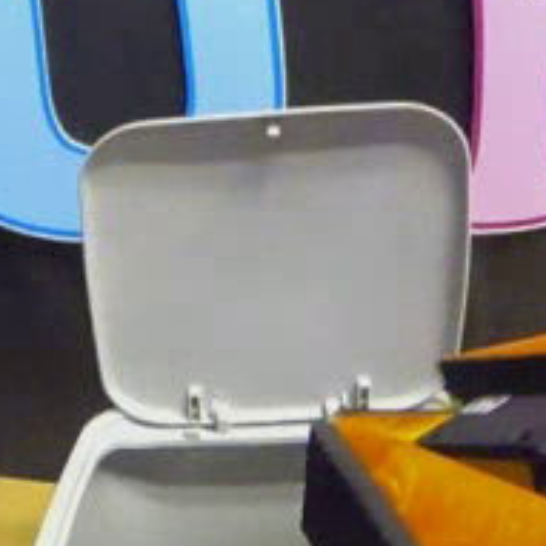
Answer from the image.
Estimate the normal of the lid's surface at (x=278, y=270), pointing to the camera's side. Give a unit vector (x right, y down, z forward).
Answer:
x=0.05, y=0.47, z=-0.88
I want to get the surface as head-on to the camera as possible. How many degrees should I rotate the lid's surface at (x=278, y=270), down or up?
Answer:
turn it up by 28°
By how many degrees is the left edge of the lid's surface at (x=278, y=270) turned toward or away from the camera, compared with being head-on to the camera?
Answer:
toward the camera by 4°
